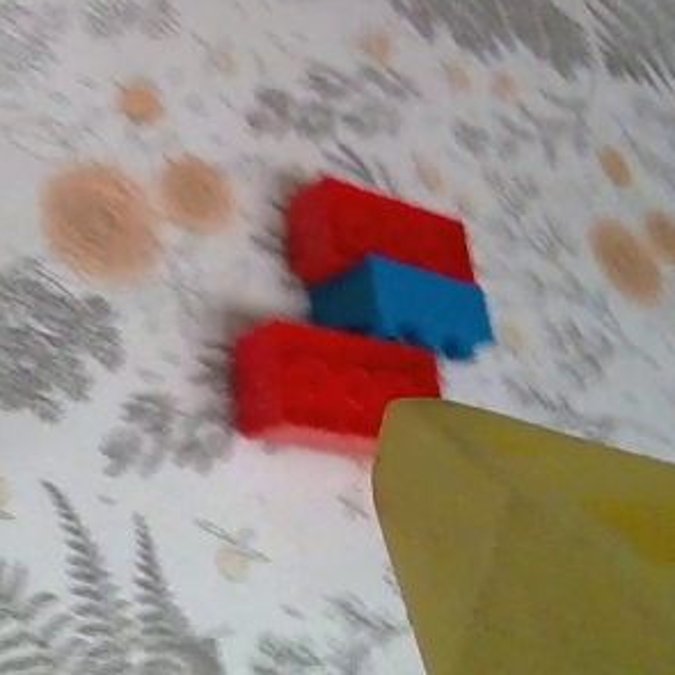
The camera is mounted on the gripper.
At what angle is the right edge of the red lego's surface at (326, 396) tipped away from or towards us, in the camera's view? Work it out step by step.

Normal (right, down, forward): x=0.65, y=-0.20, z=-0.73
Result: 41 degrees away

